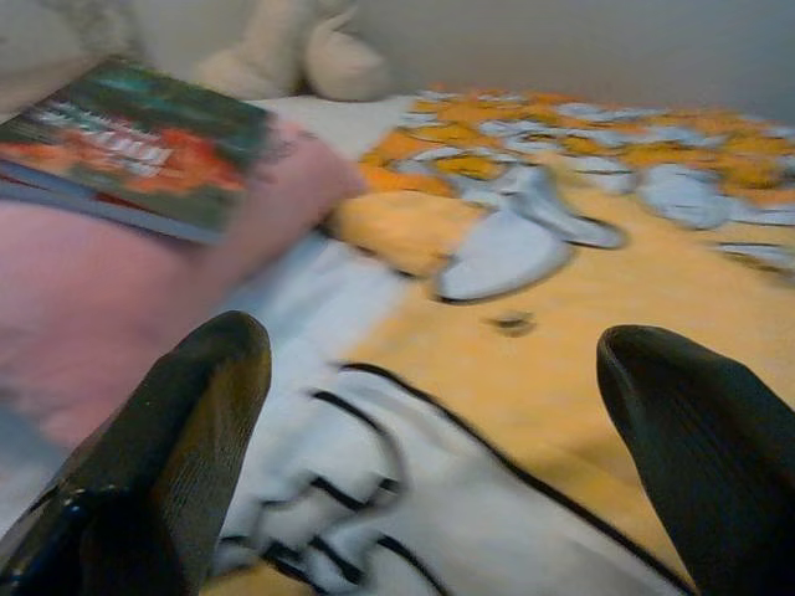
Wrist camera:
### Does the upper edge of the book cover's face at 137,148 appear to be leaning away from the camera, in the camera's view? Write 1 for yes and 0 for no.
1

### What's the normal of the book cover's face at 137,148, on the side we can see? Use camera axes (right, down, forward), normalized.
(0.38, -0.71, -0.60)

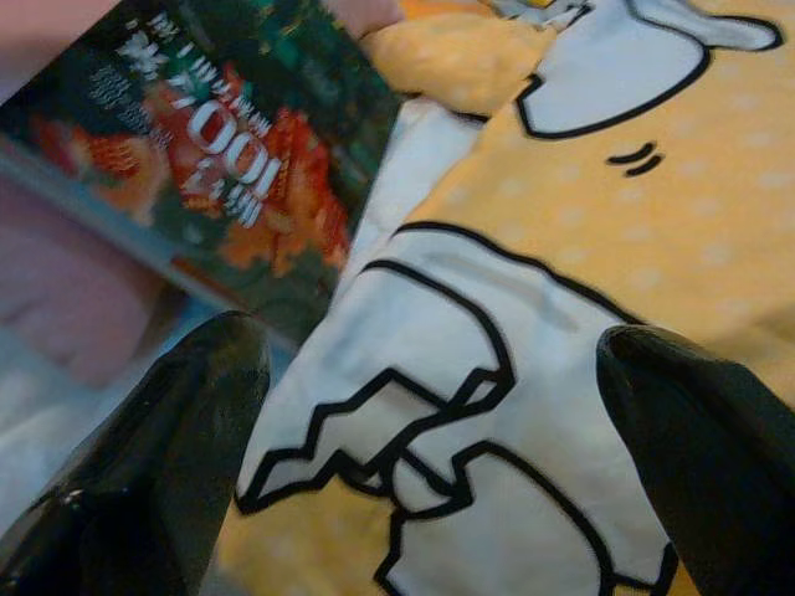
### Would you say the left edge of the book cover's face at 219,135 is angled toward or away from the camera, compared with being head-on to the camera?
toward the camera

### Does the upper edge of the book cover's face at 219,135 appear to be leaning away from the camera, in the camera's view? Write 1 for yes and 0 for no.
1

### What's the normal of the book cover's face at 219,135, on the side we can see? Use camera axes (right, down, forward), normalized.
(0.79, -0.21, -0.58)

